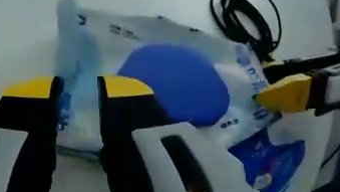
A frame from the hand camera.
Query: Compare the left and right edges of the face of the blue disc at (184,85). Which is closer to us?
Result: the left edge
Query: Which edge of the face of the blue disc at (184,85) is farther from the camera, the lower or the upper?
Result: the upper edge
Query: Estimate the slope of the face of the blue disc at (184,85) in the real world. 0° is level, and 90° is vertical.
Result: 2°
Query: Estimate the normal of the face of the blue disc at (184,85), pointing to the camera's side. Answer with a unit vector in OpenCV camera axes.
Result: x=0.52, y=-0.31, z=-0.79
